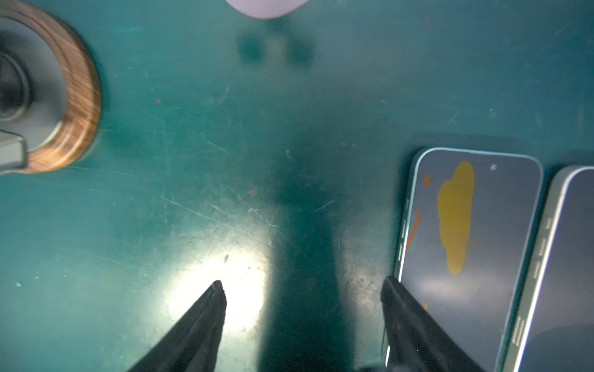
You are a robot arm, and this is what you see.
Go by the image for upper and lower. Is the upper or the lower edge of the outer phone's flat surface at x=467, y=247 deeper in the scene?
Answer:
the lower edge
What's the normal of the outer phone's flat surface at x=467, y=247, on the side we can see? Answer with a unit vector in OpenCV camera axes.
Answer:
[-0.03, 0.19, -0.98]
